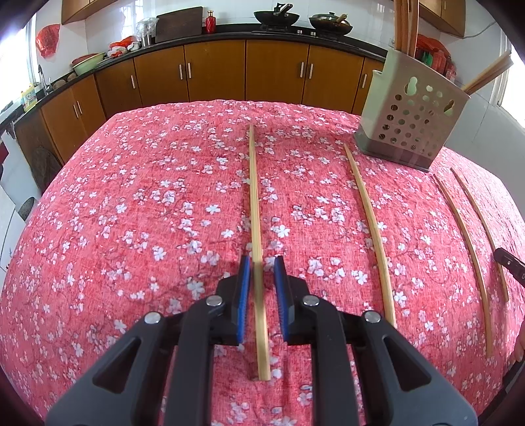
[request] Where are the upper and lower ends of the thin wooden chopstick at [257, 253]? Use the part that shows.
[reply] [251, 124] and [264, 380]
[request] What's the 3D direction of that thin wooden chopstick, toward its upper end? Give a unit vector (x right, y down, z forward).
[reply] x=-0.06, y=-0.78, z=0.62
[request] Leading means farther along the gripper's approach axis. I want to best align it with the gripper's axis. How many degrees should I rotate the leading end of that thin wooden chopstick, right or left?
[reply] Turn it 4 deg right
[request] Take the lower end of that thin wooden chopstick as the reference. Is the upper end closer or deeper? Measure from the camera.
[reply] Deeper
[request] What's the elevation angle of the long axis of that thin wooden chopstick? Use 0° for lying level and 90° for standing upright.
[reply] 0 deg
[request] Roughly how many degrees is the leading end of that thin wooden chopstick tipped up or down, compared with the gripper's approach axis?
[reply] 37 deg up
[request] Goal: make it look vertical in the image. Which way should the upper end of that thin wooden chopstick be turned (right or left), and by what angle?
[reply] Turn it 3 deg right
